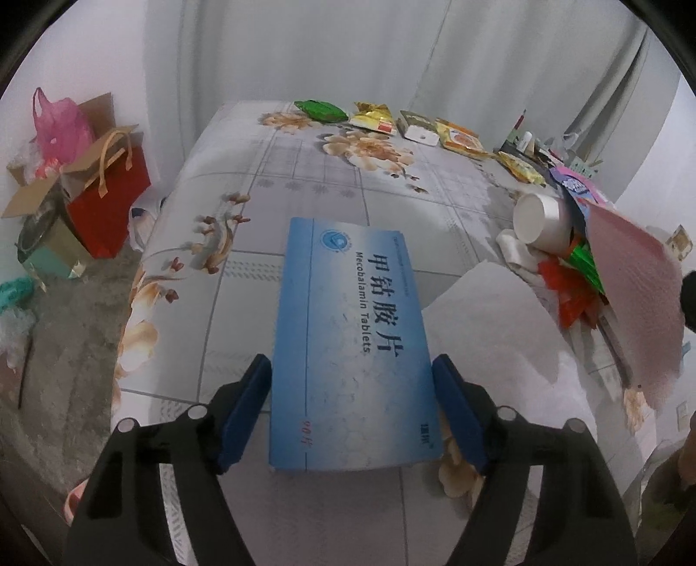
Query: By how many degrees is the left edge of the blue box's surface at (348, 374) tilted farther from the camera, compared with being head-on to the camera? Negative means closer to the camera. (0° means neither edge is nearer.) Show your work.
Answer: Normal (right, down, forward): x=0.19, y=-0.68, z=-0.71
Result: -12
